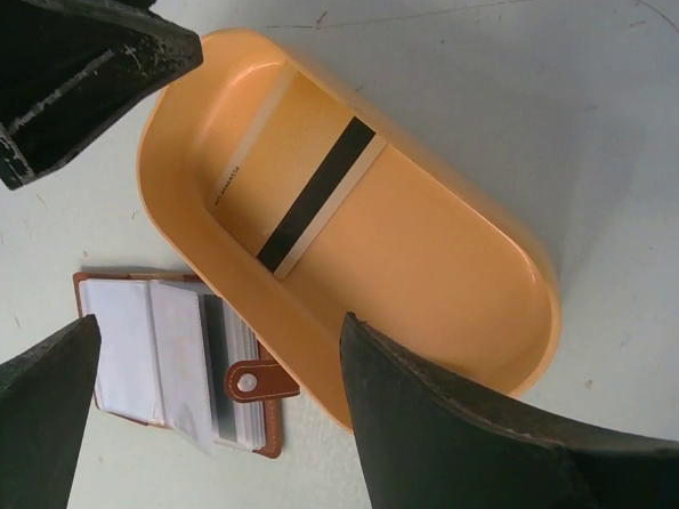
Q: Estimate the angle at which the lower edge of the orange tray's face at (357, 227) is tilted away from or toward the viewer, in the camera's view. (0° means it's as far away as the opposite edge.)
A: Away from the viewer by 7 deg.
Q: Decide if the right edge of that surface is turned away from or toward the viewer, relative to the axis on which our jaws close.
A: Toward the viewer.
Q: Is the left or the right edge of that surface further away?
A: The left edge.
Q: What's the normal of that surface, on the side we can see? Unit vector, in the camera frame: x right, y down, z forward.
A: (-0.37, 0.16, -0.92)
